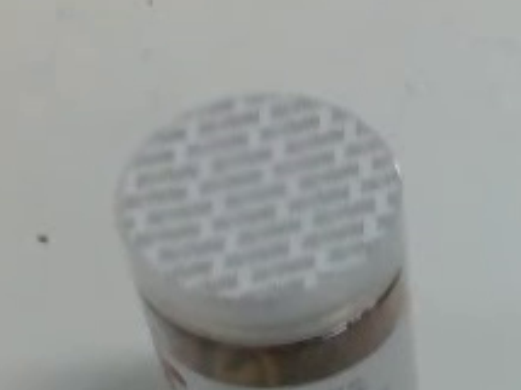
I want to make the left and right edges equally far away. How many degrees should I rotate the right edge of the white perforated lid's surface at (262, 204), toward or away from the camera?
turn it 9° away from the camera
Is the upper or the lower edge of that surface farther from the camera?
upper
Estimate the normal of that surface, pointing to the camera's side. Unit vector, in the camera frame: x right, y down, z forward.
(-0.12, -0.68, -0.72)
